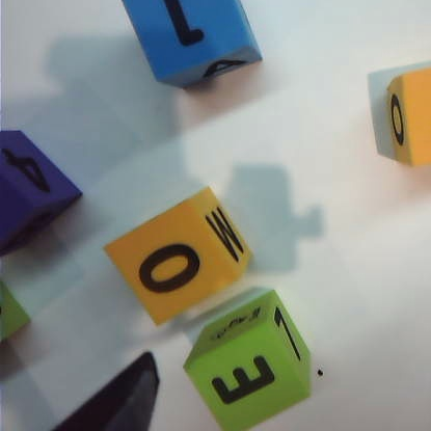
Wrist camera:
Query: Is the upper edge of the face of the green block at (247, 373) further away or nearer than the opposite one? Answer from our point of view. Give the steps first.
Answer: Normal (right, down, forward): [-0.18, 0.19, -0.97]
Result: Nearer.
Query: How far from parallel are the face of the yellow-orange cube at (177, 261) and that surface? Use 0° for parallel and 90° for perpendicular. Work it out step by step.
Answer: Normal (right, down, forward): [-0.18, 0.20, -0.96]
Other normal: [-0.18, 0.19, -0.97]
Result: 0 degrees.
